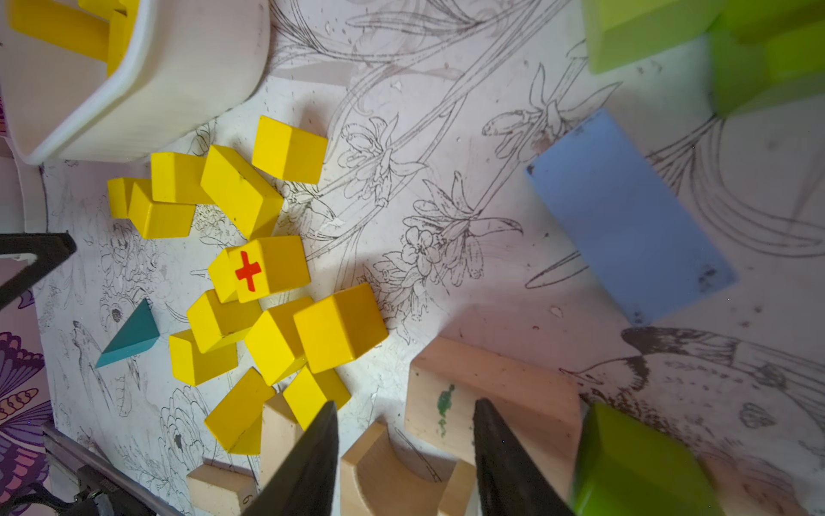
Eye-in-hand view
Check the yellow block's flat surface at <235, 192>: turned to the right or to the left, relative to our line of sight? Left
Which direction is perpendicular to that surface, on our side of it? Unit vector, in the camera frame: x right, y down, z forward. (-0.44, 0.12, -0.89)
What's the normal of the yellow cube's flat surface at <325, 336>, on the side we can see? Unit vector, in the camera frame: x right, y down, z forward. (-0.44, 0.11, -0.89)
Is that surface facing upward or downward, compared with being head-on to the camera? Down
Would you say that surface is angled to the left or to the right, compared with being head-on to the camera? Left
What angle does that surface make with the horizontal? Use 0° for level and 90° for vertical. 1°
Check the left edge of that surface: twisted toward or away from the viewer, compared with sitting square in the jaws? Away
